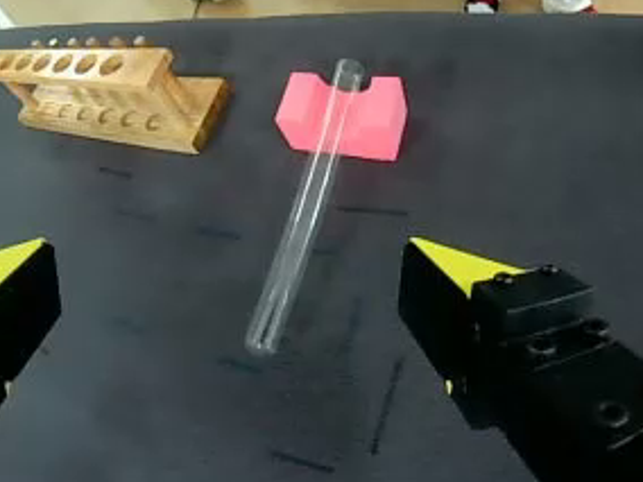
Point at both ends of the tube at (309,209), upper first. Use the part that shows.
(353,60) and (258,354)
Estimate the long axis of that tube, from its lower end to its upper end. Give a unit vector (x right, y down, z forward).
[0.29, -0.94, 0.16]
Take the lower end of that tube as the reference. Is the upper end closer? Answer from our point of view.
No
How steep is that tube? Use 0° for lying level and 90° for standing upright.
8°
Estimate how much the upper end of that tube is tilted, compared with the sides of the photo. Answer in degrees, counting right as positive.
18
